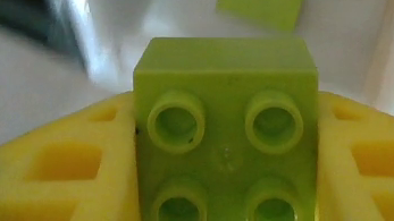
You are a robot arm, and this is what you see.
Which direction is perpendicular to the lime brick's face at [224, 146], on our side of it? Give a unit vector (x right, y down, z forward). (-0.09, 0.42, -0.90)
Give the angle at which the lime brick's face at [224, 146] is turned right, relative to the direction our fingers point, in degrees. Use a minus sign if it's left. -2
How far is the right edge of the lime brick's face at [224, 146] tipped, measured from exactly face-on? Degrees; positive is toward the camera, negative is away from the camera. 2
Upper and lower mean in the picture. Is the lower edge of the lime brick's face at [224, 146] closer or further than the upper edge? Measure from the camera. Further
